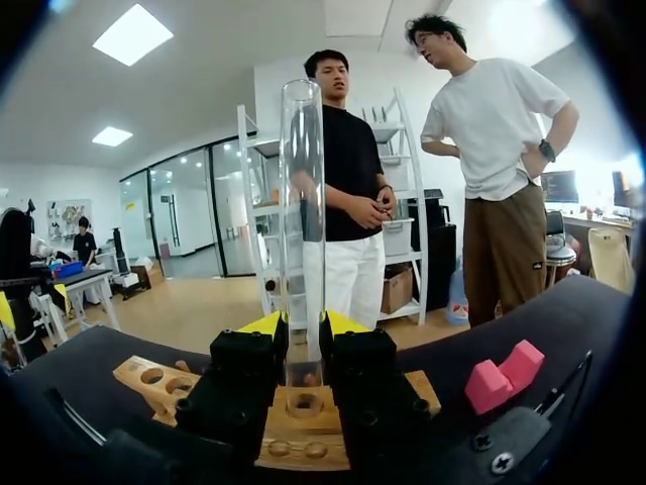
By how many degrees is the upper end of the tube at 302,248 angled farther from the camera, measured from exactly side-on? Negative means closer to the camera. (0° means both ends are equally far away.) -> 0
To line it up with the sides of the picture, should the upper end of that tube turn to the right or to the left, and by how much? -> Turn it 1° right
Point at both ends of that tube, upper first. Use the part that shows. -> 301,80 and 307,415
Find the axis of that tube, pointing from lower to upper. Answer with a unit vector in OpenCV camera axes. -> x=-0.02, y=-1.00, z=0.02
